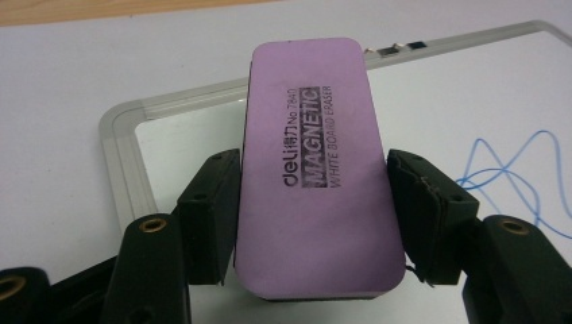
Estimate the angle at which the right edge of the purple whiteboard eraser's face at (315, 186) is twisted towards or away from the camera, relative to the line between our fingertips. Towards the camera by 1 degree
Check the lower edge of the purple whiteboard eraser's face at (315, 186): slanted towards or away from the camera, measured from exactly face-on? Towards the camera
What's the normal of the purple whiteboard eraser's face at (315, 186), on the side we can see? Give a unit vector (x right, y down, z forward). x=-0.02, y=-0.47, z=-0.88
